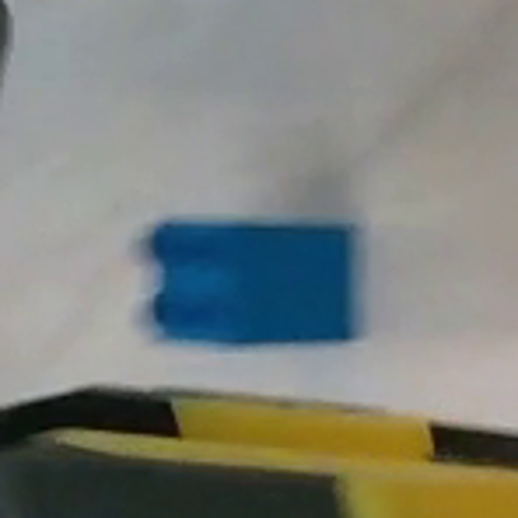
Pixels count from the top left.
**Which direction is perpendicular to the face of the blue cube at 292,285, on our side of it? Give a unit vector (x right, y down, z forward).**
x=0.57, y=0.02, z=-0.82

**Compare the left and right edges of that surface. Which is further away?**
right

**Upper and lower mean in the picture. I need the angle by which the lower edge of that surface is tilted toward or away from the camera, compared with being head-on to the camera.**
3° away

